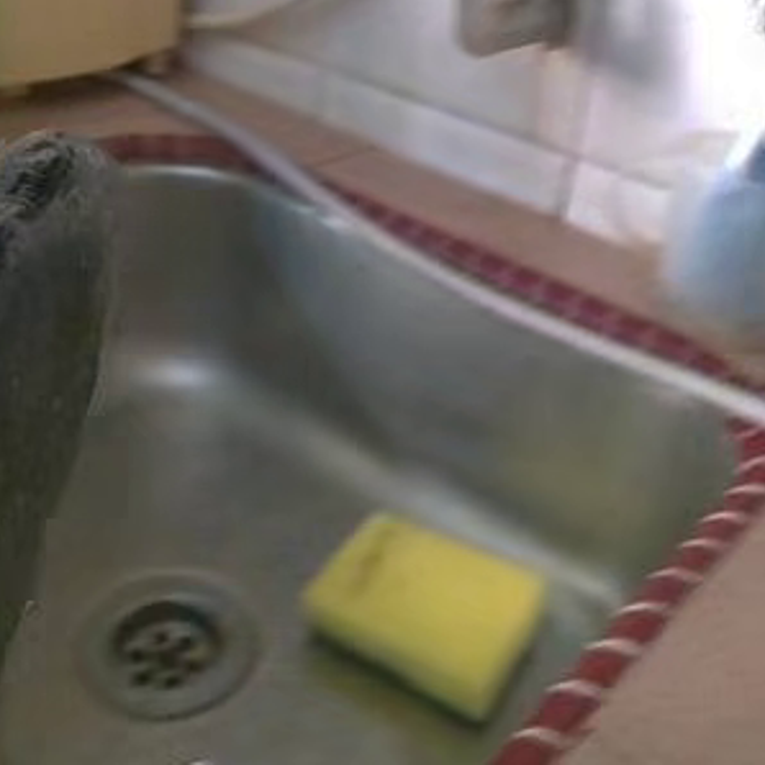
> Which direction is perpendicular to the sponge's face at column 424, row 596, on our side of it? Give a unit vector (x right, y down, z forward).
x=0.02, y=-0.78, z=-0.62
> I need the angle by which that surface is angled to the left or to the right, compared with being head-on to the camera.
Right by 3 degrees
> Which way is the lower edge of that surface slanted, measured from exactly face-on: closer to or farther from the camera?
Closer
